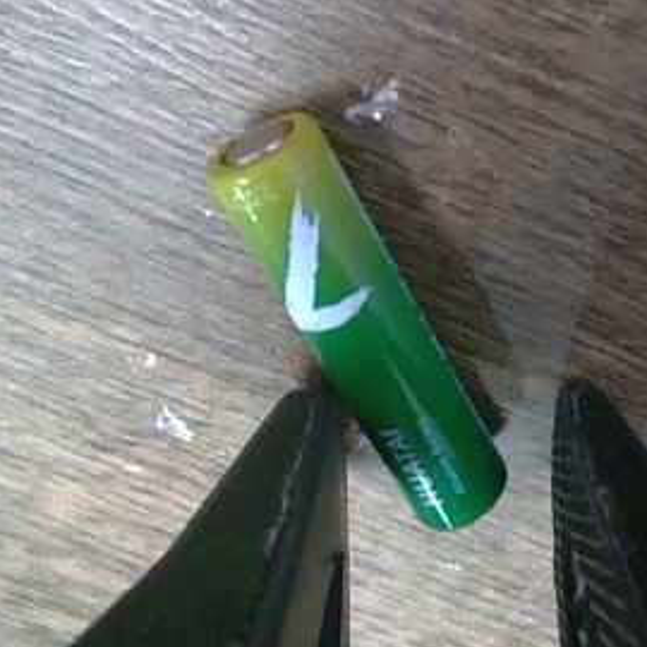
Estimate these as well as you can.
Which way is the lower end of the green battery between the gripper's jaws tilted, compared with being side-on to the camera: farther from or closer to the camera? farther
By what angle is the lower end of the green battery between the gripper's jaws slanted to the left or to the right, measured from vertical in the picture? 31 degrees right
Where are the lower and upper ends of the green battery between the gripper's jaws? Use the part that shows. 479,517 and 246,132
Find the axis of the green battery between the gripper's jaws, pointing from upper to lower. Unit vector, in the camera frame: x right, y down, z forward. x=0.48, y=0.74, z=0.47
